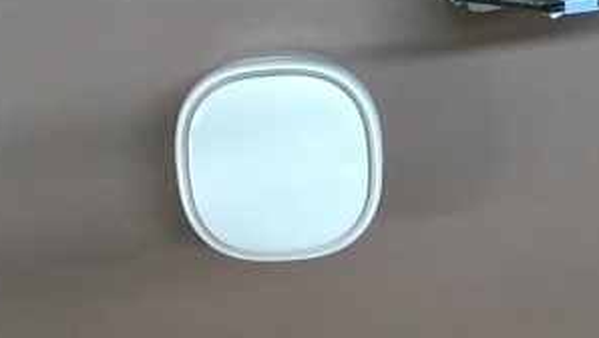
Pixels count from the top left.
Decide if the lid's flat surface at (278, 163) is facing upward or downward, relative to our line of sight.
Downward
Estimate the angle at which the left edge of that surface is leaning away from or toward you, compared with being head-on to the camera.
1 deg away from me
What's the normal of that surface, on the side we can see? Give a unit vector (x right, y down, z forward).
[0.00, 0.22, -0.98]
